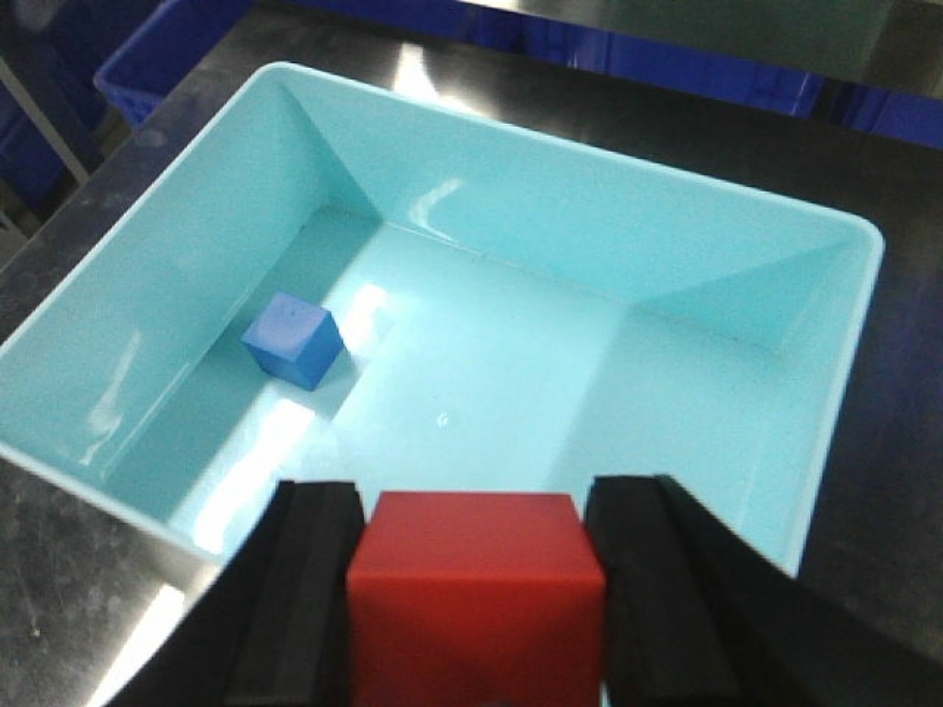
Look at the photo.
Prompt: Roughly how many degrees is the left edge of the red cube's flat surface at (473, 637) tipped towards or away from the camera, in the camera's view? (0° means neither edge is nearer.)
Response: 2° towards the camera

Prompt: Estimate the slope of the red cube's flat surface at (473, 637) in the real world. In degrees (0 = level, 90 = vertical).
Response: 48°

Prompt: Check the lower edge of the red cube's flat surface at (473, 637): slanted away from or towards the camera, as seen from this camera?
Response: away from the camera

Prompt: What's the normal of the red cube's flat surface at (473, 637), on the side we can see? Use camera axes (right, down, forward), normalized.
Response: [0.02, 0.26, -0.97]

